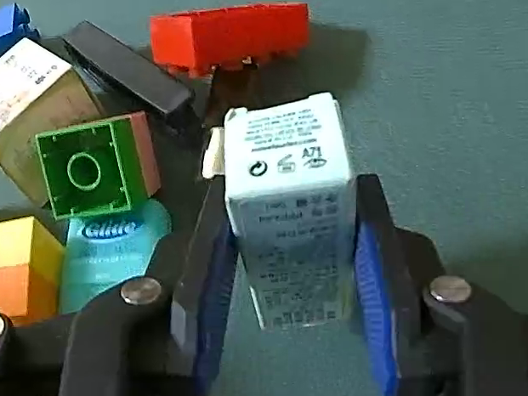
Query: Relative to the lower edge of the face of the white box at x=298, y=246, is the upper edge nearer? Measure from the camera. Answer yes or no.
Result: yes
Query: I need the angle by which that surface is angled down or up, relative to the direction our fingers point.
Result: down by 17 degrees
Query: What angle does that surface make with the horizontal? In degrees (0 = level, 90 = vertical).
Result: 81 degrees
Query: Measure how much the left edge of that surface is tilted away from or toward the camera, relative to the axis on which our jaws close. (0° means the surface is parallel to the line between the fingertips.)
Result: toward by 4 degrees
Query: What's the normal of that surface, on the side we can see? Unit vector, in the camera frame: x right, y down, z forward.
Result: x=0.03, y=0.73, z=-0.69
